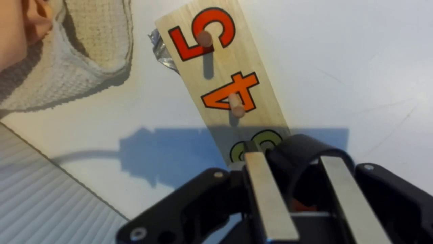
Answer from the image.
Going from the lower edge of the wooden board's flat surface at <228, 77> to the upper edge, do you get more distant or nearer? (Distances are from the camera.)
Nearer.
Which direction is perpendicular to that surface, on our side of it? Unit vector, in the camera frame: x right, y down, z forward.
(0.00, 0.32, -0.95)
